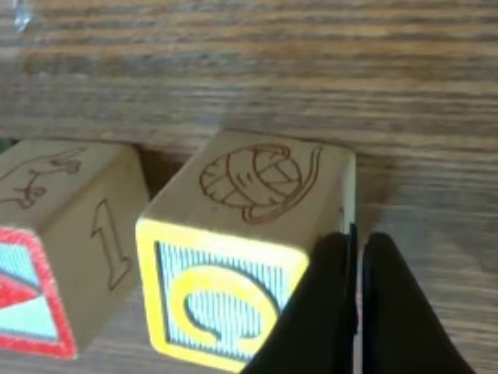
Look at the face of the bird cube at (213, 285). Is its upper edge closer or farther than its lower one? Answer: closer
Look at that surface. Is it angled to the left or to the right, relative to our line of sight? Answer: left
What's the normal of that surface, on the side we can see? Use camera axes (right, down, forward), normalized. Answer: [-0.40, 0.54, -0.74]
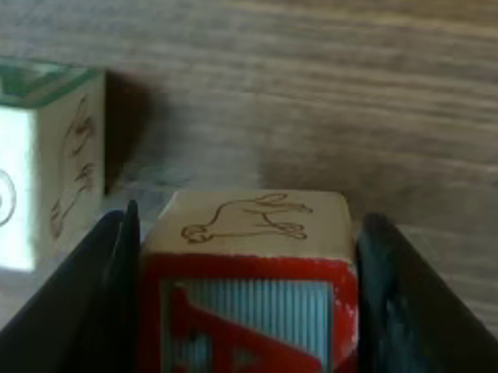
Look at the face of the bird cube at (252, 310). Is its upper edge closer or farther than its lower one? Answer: closer
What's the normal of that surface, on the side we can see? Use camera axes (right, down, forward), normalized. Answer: [-0.08, 0.25, -0.96]
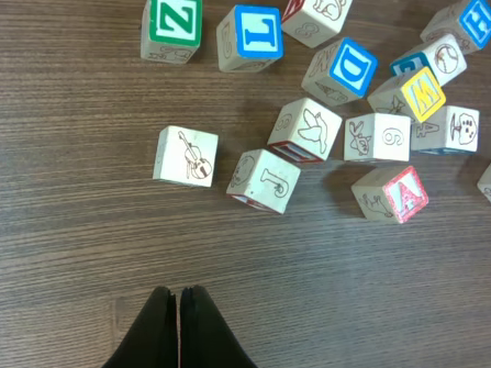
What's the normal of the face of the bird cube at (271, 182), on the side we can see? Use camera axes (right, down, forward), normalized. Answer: [0.41, 0.07, -0.91]
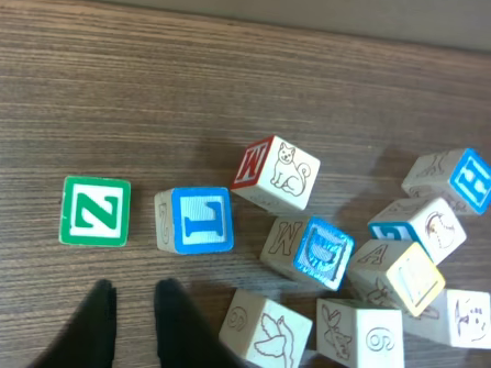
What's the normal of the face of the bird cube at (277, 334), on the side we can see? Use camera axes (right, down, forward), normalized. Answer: [0.49, -0.10, -0.87]
